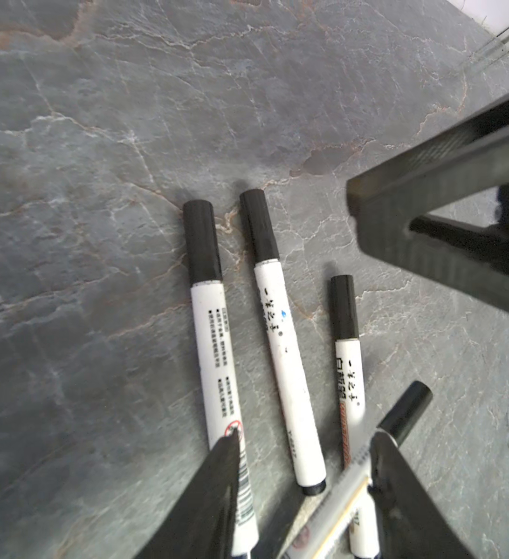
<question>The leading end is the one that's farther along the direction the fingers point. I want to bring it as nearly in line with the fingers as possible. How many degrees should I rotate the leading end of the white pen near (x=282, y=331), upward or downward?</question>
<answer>turn it down by 57°</answer>
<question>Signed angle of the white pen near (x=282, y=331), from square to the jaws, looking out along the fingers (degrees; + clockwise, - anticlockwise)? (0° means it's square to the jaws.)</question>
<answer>-15</answer>
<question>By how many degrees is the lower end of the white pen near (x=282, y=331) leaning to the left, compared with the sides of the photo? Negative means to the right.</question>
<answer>-12</answer>
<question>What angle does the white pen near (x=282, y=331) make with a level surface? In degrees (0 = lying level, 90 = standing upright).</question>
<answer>2°</answer>
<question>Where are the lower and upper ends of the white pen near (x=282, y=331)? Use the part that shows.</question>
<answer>(x=316, y=494) and (x=252, y=189)</answer>
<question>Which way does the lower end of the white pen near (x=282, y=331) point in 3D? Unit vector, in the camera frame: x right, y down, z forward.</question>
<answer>x=0.21, y=0.97, z=-0.13</answer>
